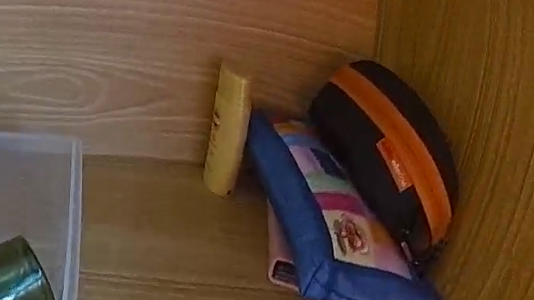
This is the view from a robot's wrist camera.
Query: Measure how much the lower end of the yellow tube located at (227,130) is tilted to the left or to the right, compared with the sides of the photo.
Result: 10° left
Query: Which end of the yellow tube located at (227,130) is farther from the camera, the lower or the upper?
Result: Lower
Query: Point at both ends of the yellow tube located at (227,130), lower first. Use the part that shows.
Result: (215,193) and (236,66)
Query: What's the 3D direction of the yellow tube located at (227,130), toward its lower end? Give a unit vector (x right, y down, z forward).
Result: (-0.25, 0.89, 0.38)
